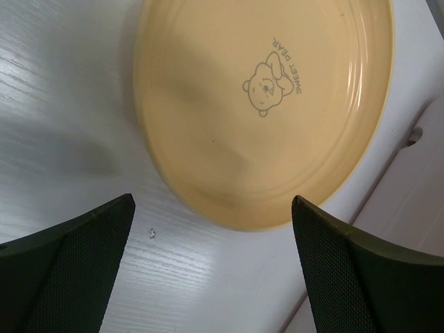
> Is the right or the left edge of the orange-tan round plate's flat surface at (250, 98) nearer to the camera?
The left edge.
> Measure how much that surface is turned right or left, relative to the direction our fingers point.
Right by 32 degrees.
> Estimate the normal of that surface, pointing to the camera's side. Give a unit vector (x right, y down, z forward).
x=0.47, y=0.29, z=-0.83
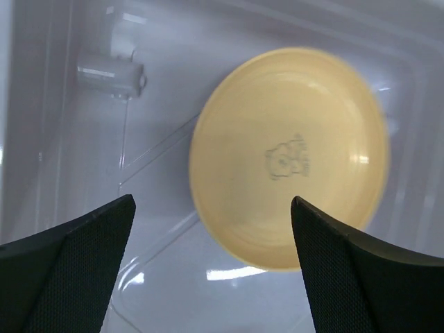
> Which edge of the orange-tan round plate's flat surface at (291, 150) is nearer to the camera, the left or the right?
The left edge.
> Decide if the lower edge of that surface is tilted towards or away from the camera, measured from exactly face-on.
Away from the camera.
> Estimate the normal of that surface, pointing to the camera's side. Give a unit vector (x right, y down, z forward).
x=0.28, y=0.20, z=-0.94
